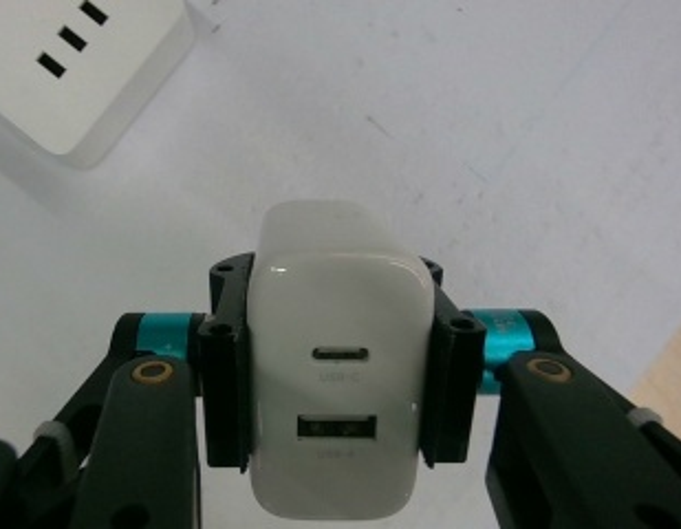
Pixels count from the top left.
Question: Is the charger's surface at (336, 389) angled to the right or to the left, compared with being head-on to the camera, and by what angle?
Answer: 8° right

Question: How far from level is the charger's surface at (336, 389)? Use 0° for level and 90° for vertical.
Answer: 14°

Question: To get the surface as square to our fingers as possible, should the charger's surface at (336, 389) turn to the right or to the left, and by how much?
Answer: Turn it 1° right

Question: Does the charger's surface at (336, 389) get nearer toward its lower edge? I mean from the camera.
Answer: No

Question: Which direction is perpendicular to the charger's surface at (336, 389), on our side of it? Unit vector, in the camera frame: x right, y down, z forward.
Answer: (0.14, 0.26, -0.96)

